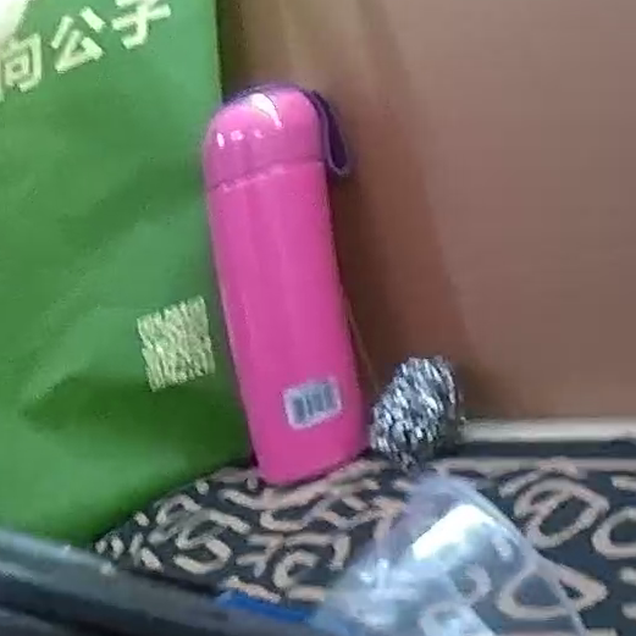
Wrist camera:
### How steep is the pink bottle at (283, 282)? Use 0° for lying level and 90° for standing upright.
81 degrees

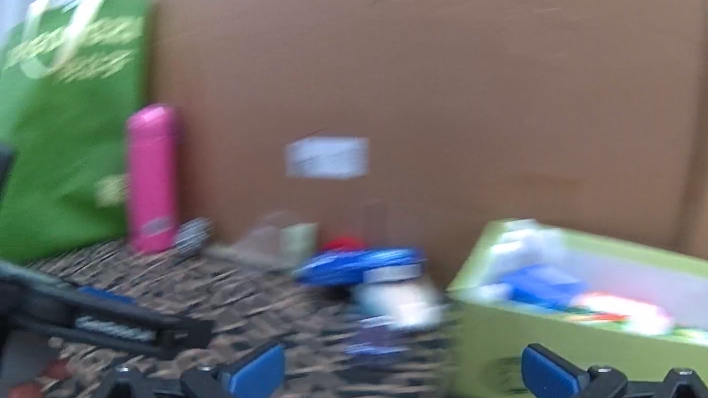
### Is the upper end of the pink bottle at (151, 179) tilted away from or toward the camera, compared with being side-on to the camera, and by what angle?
Toward by 7 degrees

